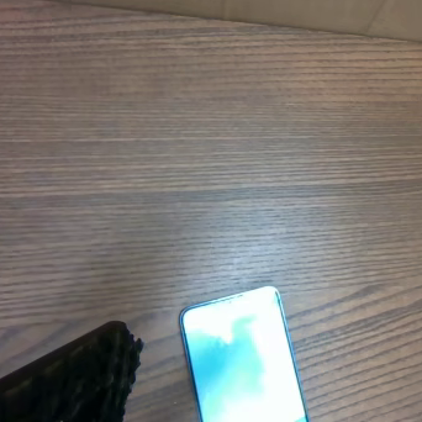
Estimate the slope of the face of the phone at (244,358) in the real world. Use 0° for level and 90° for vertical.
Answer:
2°
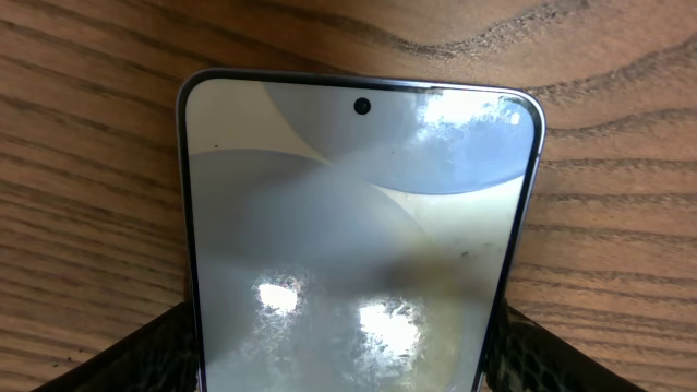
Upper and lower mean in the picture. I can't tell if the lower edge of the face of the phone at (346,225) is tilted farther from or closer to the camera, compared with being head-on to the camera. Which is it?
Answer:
Farther from the camera
